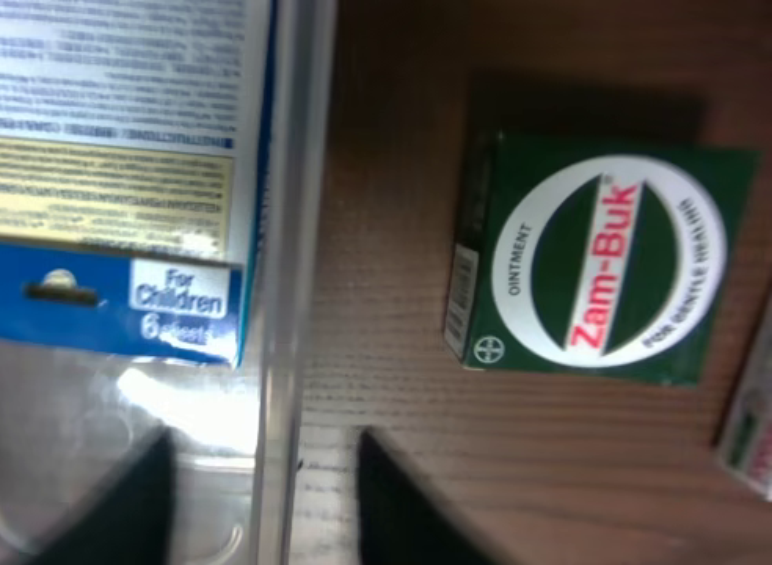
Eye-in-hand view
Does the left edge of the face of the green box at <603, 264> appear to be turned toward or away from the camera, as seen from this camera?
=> Toward the camera
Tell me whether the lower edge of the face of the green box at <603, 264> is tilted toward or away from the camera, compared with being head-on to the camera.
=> Away from the camera
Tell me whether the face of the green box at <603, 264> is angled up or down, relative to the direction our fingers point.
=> Up
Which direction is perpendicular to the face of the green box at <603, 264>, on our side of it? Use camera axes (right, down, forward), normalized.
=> (0.12, 0.22, -0.97)
